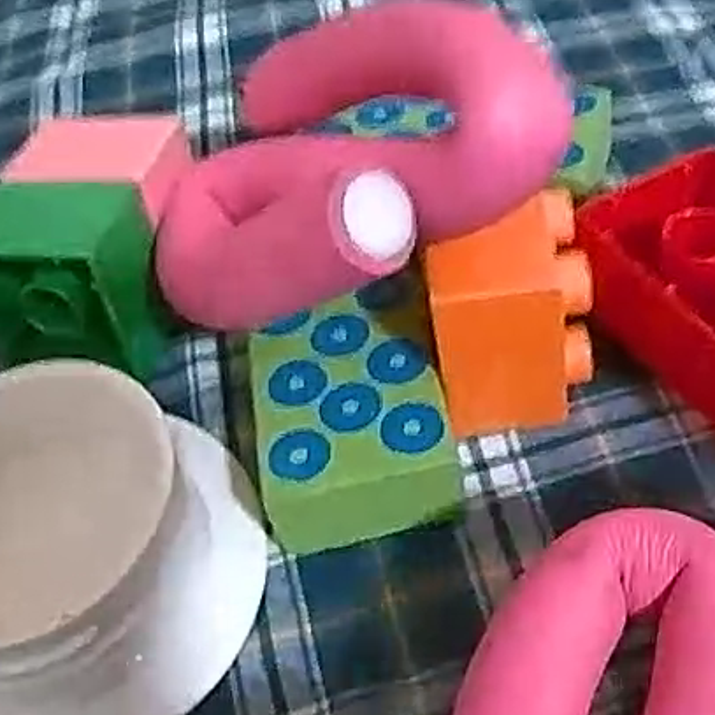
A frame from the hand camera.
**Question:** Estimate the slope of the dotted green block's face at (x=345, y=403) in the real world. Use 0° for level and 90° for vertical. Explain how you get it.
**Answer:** Normal (right, down, forward): x=-0.16, y=-0.67, z=-0.73
Up: x=-0.17, y=-0.67, z=-0.72
Result: 1 degree

